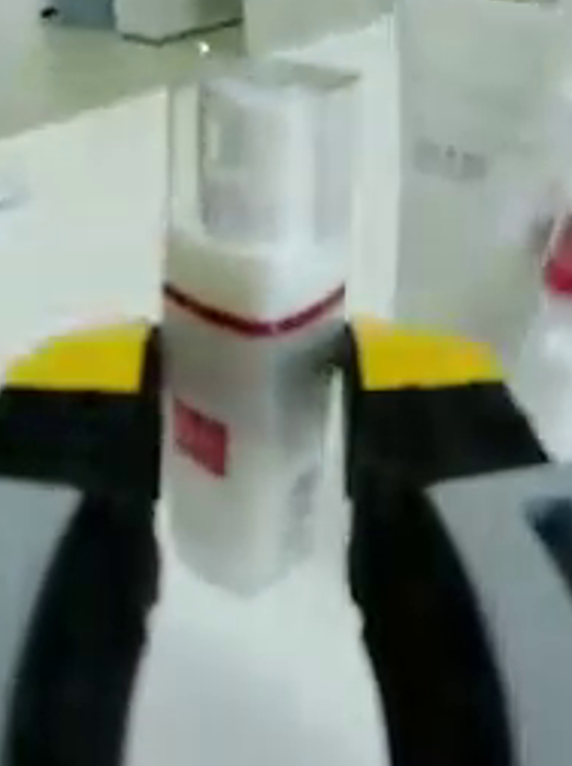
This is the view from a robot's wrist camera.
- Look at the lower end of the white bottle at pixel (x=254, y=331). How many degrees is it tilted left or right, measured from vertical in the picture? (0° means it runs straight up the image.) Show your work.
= Ends: lower (x=230, y=591); upper (x=275, y=64)
Result: Left by 5 degrees
